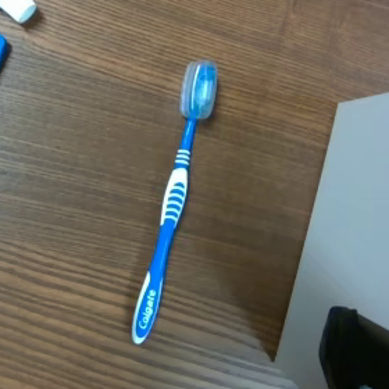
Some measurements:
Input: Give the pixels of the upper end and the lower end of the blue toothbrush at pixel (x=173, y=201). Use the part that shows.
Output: (x=206, y=61) and (x=139, y=344)
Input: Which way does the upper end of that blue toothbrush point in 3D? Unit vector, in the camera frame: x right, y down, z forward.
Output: [0.23, -0.97, -0.01]
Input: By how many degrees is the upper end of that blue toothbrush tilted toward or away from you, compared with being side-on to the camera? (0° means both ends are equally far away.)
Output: Toward by 2 deg.
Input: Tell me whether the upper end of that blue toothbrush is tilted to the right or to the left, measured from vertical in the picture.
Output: Right.
